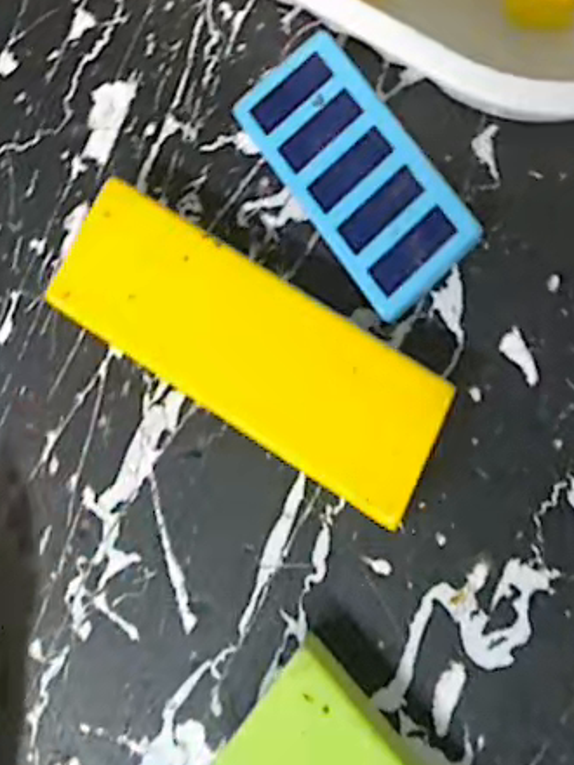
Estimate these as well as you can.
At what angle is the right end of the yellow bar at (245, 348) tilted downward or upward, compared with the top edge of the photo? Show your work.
Ends: right (425, 467); left (74, 235)
Result: 33° down
